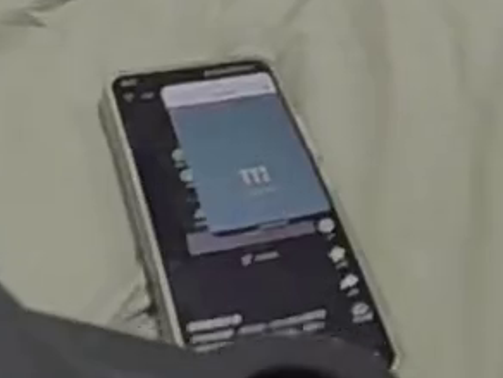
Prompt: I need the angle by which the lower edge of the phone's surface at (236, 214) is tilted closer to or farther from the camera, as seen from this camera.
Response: closer to the camera by 40°

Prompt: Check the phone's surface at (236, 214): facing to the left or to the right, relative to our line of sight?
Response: to the right

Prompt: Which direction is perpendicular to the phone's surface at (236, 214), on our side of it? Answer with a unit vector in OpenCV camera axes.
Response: (0.27, -0.64, -0.72)

